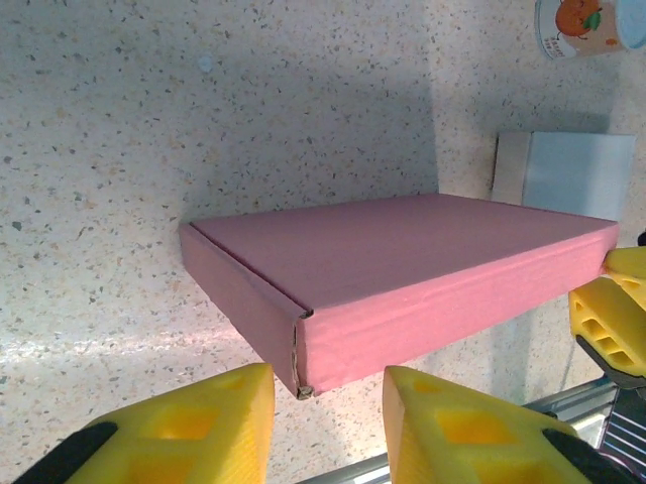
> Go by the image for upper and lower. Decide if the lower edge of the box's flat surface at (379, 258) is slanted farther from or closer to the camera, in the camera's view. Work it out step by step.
Normal (right, down, forward): (0.00, -0.96, -0.28)
Result: Closer.
